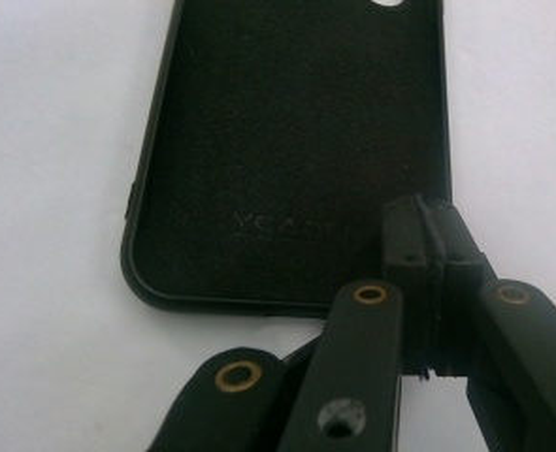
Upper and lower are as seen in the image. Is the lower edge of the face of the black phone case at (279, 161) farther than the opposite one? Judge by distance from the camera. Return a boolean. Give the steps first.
Normal (right, down, forward): (0.08, -0.30, -0.95)
Result: False
